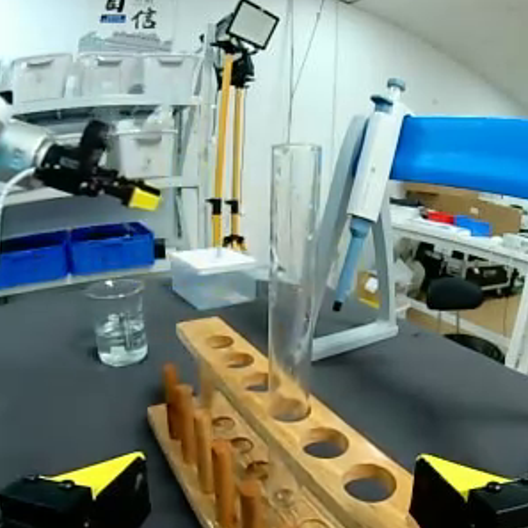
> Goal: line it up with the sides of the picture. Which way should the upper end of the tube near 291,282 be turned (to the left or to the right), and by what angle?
turn it 3° left
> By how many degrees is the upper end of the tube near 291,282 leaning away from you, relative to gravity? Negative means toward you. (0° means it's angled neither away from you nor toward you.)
-2
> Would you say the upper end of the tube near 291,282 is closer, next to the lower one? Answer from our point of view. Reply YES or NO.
YES
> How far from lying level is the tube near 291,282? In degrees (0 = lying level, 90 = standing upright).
88°
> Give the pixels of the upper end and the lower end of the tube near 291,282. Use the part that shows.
297,144 and 285,420
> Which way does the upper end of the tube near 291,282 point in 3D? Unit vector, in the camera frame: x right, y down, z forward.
(0.02, -0.96, -0.26)
